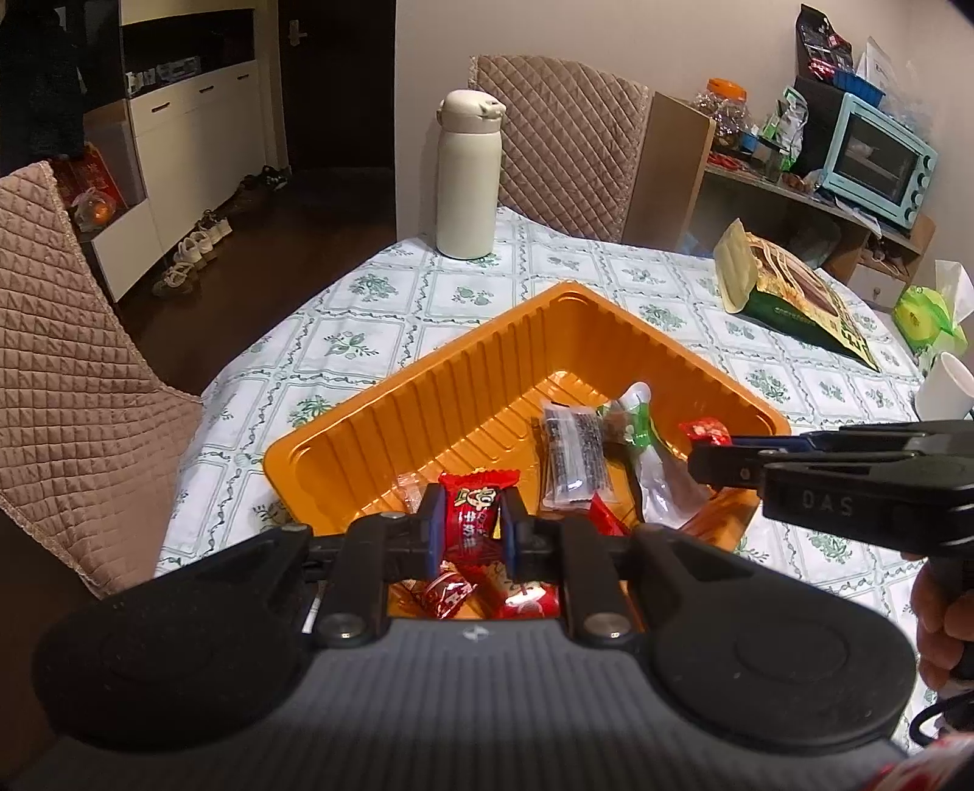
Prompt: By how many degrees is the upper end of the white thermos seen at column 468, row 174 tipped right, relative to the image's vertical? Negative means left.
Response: 3

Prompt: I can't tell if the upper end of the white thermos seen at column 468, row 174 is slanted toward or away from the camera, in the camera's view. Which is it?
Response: toward

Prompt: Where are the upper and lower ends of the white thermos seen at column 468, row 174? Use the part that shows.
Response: column 474, row 89 and column 463, row 260

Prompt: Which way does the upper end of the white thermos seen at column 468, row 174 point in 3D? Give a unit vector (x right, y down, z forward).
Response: x=0.08, y=-0.69, z=-0.72

